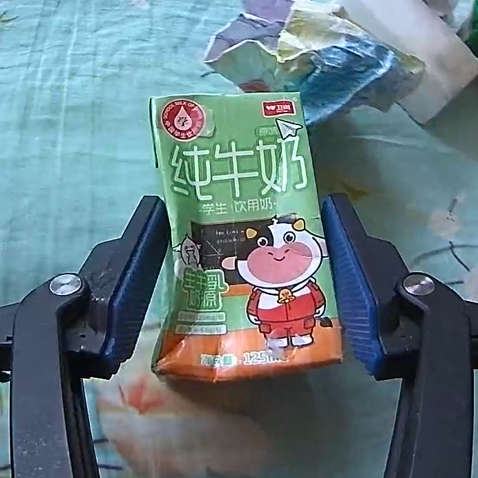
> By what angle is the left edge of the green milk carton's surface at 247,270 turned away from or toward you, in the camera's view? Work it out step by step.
Normal (right, down, forward): [0.01, -0.22, -0.97]
Result: 2° toward
